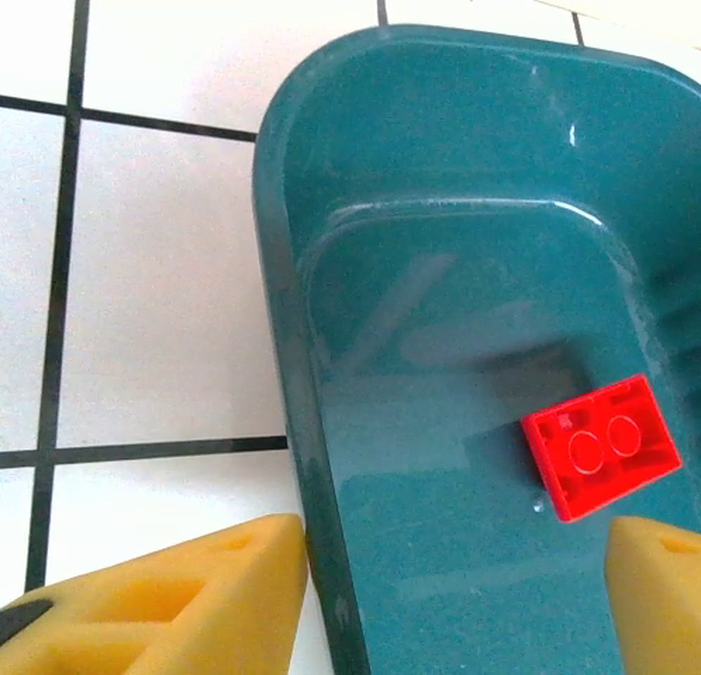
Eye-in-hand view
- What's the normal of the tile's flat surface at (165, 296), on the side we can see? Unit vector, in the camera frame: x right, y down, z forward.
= (0.23, -0.30, -0.93)
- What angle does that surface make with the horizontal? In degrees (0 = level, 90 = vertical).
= 2°
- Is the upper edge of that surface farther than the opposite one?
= yep
